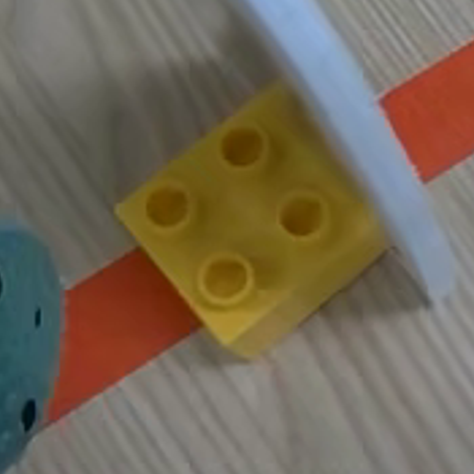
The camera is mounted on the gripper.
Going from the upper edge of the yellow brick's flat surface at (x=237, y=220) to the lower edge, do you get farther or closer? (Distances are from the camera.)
closer
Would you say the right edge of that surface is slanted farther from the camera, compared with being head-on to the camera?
nope
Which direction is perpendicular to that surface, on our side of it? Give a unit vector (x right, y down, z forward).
[-0.28, -0.16, -0.95]
